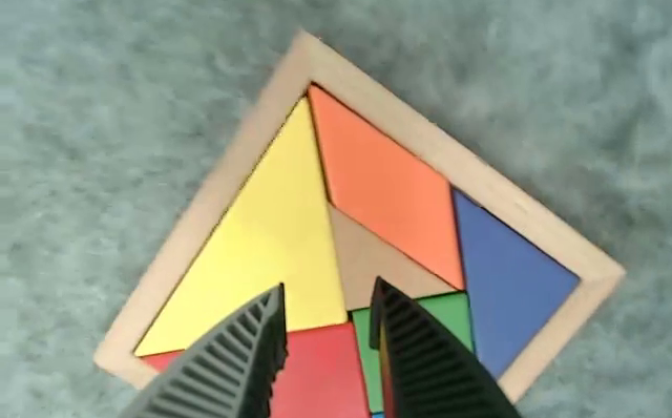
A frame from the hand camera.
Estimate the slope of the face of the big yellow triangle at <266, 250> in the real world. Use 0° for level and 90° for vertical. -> 4°
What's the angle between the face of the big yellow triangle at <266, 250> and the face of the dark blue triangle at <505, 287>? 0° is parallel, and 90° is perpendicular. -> 3°
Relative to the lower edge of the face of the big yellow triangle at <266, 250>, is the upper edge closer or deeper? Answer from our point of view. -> closer
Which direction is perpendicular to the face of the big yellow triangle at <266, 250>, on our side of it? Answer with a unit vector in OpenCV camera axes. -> [0.04, 0.16, -0.99]
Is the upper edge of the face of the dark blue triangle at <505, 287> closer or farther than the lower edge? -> closer
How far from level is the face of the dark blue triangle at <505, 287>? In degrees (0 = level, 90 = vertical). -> 1°
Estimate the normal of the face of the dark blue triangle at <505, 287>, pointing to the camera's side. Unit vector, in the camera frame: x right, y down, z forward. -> [0.01, 0.20, -0.98]
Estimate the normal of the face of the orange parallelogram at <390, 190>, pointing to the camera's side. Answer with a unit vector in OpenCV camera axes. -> [0.03, 0.19, -0.98]
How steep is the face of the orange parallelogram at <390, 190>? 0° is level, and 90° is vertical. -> 3°
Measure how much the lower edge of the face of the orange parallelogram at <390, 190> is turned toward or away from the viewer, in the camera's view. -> 9° away from the viewer
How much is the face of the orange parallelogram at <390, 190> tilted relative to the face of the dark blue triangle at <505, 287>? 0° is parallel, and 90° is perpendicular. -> 2°
